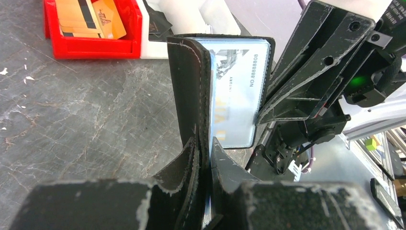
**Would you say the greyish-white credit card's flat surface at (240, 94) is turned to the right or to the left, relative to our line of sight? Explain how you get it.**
Normal (right, down, forward): [0.14, 0.47, -0.87]
Result: right

